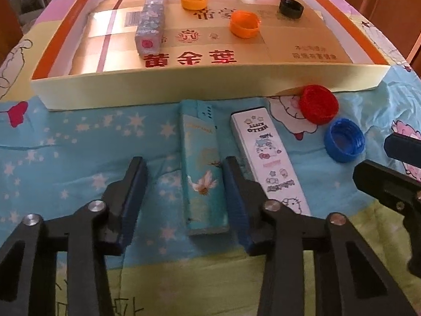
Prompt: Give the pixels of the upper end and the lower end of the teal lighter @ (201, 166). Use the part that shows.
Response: (196, 98) and (206, 234)

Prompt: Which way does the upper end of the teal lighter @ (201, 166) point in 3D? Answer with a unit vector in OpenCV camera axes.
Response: (-0.09, -0.89, 0.44)

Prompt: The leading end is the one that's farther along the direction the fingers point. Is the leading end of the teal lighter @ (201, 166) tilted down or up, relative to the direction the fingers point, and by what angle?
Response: 34 degrees up

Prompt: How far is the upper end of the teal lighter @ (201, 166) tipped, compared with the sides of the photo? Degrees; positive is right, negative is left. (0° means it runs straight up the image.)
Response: -4

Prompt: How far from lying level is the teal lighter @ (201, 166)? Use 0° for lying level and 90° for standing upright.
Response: 3 degrees

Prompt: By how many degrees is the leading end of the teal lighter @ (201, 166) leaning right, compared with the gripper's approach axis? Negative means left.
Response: -2

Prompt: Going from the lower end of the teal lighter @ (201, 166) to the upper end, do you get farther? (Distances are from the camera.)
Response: yes

